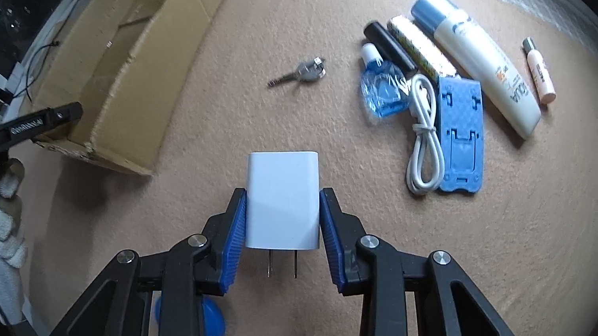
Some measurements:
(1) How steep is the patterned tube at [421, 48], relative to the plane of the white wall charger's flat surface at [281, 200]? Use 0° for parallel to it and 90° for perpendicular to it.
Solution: 2 degrees
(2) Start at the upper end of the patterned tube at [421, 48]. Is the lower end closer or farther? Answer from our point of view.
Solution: closer
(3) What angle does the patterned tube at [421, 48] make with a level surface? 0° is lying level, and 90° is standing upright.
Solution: 0 degrees
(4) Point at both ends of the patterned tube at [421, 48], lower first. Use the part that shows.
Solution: [448, 81] and [391, 18]
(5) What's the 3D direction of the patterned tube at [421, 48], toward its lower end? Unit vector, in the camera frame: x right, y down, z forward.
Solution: (0.45, 0.86, -0.24)
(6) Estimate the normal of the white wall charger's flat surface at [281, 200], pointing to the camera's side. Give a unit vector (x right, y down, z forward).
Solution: (-0.05, -0.29, -0.96)
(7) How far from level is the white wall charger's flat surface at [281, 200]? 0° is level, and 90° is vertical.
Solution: 5 degrees
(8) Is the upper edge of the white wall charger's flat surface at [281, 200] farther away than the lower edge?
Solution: yep
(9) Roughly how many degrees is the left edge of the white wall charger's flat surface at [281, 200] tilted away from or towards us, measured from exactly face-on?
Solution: 6 degrees away
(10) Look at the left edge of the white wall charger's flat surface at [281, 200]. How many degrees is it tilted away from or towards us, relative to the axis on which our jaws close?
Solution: 6 degrees away
